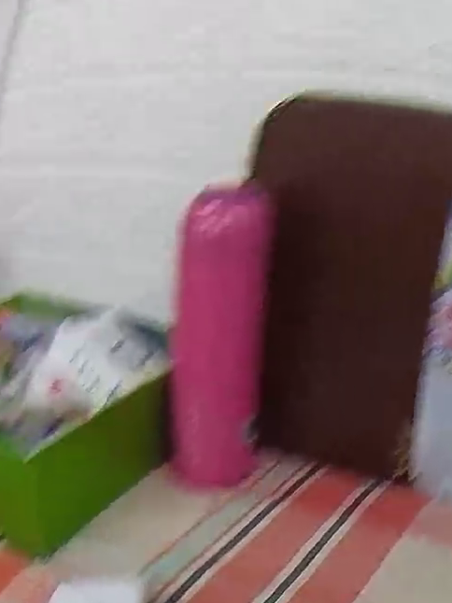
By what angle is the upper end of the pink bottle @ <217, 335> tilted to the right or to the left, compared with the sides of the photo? Right by 4 degrees
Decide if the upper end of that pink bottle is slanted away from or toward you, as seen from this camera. Toward
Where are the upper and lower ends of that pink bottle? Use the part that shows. <237, 183> and <214, 488>
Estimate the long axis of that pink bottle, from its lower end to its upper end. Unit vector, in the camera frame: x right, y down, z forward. x=0.04, y=-0.96, z=-0.28
